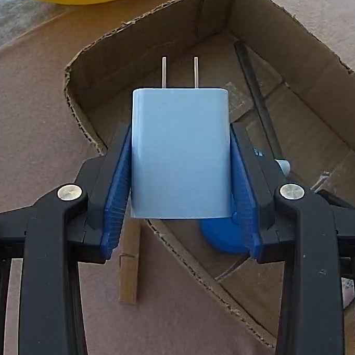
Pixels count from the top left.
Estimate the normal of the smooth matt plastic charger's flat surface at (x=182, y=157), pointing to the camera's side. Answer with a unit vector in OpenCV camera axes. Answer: x=0.00, y=0.00, z=-1.00
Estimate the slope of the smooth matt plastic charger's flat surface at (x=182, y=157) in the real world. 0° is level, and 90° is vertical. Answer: 16°.
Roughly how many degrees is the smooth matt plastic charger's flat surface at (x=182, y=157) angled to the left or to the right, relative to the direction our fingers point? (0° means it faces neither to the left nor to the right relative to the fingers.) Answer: 0°.
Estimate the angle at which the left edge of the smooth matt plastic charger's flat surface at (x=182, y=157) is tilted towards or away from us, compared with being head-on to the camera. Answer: Towards us by 1°.
